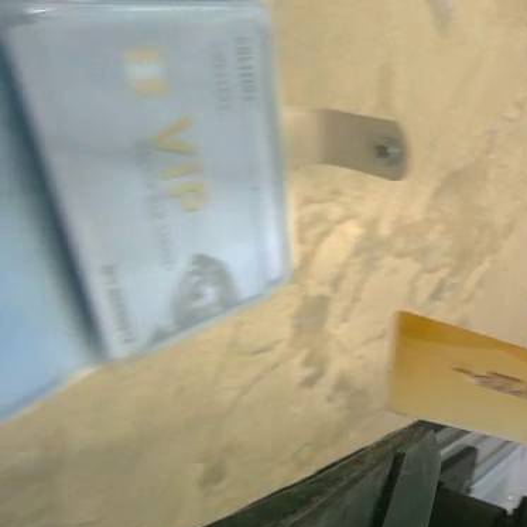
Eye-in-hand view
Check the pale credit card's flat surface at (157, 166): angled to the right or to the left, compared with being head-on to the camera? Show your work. Normal (right, down, forward): (0.68, 0.28, -0.68)
Result: right
